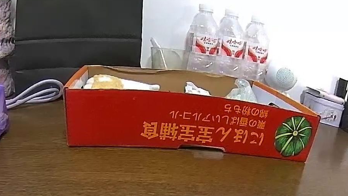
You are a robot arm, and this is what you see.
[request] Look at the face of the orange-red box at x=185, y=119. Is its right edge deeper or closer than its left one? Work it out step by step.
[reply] Normal (right, down, forward): (0.17, 0.27, -0.95)
Result: deeper
